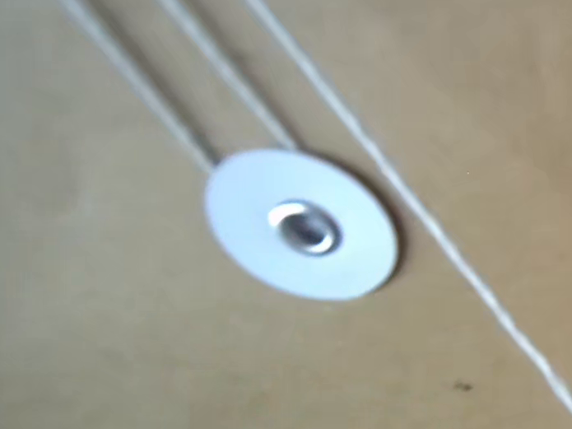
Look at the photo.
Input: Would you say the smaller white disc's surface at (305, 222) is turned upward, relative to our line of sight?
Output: no
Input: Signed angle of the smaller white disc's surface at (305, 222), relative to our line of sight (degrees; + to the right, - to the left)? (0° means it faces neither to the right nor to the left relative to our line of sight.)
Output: -25
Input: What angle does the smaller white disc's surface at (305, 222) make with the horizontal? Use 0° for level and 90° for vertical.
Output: 76°
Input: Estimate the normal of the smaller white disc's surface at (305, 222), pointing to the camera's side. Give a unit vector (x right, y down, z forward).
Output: (-0.39, 0.47, -0.79)
